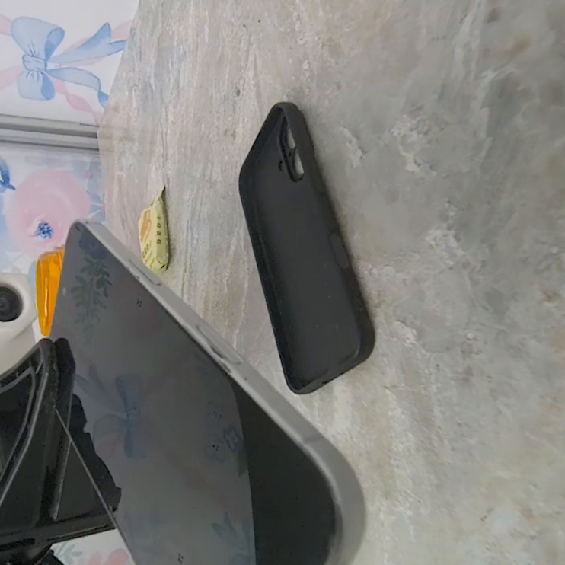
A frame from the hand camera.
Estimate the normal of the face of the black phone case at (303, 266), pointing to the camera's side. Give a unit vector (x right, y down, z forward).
[-0.85, 0.02, -0.53]

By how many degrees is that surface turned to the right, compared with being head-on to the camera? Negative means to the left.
-55

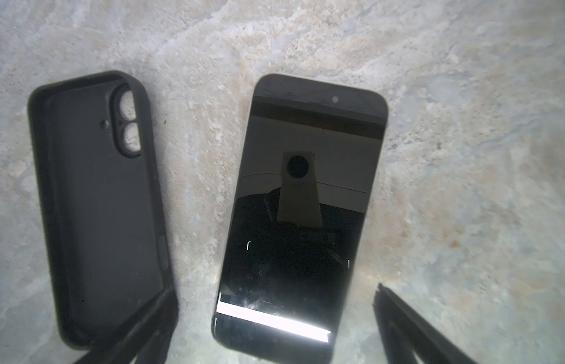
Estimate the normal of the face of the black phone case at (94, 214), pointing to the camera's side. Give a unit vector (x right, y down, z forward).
[-0.10, 0.02, -0.99]

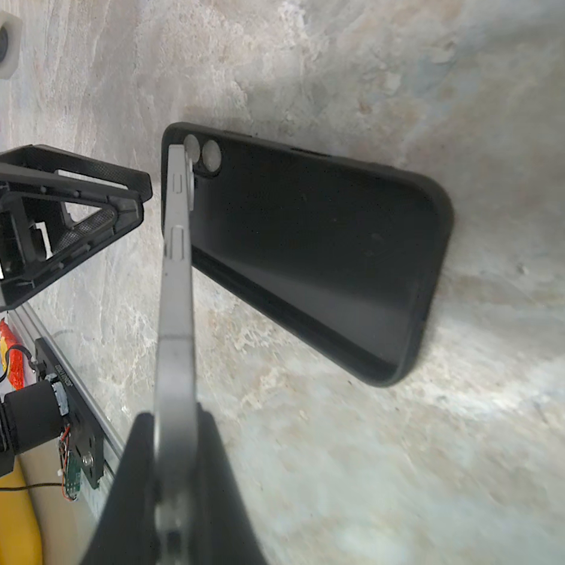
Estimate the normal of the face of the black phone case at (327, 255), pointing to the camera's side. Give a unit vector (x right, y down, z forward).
[-0.63, 0.25, -0.73]

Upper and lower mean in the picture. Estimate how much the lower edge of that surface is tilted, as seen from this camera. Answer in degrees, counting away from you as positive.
14

